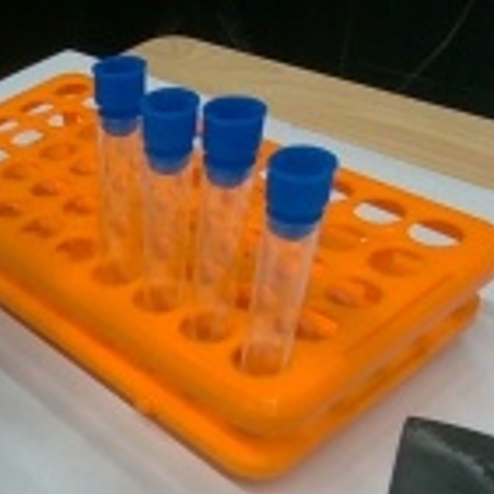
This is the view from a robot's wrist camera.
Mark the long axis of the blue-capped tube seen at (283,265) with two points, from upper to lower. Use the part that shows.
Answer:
(306,147) and (262,374)
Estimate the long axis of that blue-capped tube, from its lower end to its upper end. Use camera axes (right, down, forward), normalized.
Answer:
[0.08, -0.77, -0.64]
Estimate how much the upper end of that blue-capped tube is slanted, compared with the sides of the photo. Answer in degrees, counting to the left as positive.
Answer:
-11
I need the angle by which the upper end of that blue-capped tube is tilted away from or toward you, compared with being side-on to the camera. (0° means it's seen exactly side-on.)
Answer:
41° toward
